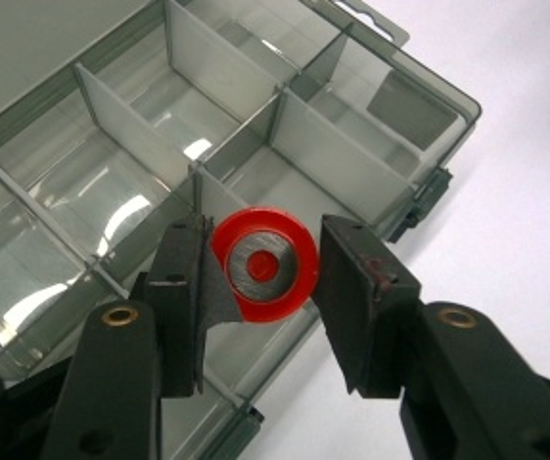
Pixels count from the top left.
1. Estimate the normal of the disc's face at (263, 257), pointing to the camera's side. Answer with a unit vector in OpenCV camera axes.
(0.16, 0.05, -0.99)
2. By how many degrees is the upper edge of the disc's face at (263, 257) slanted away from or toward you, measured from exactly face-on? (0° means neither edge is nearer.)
7 degrees toward.
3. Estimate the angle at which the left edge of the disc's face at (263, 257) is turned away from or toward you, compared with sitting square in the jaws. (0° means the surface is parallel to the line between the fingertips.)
2 degrees toward.
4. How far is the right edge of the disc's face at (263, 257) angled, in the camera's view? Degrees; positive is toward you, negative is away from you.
-8
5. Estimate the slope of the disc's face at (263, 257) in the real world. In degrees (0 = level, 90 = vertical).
22 degrees.
